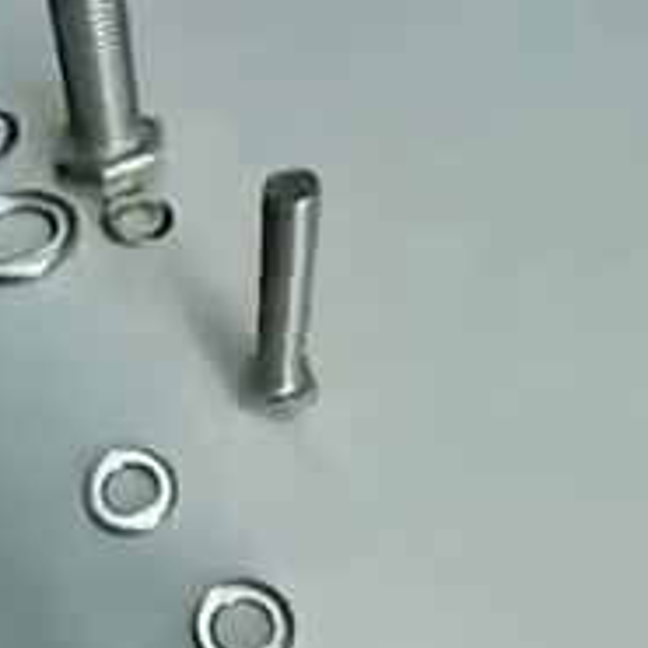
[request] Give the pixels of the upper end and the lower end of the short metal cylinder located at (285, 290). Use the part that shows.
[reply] (290, 169) and (278, 411)
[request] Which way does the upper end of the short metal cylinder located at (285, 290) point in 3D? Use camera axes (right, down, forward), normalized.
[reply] (0.08, -0.62, -0.78)
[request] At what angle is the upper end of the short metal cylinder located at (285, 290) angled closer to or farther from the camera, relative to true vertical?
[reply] 0°.
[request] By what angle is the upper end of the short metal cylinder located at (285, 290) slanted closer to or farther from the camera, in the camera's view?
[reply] 50° closer to the camera.
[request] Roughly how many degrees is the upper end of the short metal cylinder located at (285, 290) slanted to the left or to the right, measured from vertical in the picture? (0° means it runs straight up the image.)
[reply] 3° to the right.
